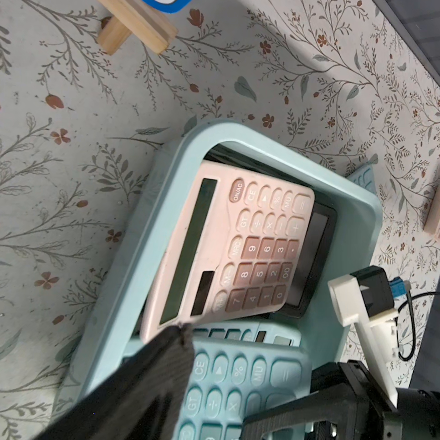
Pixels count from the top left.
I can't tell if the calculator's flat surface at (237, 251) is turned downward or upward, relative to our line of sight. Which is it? downward
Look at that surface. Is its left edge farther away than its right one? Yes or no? no
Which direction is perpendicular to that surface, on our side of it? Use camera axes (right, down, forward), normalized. (0.50, 0.29, -0.82)
